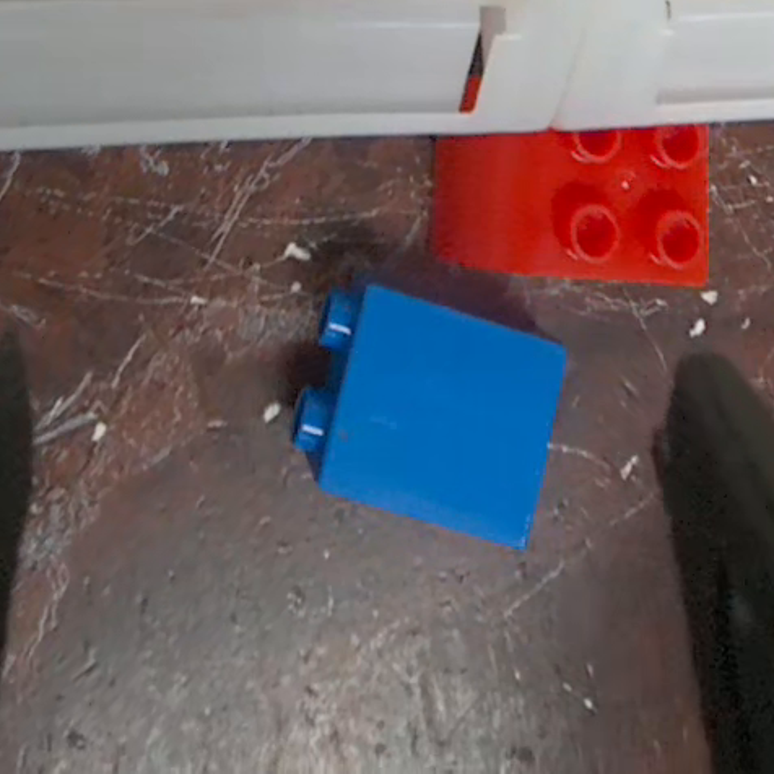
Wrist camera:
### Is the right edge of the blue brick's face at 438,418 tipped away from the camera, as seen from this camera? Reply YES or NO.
YES

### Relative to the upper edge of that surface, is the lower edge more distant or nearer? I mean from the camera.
more distant

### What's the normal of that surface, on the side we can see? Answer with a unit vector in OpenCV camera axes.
[0.19, 0.22, -0.96]

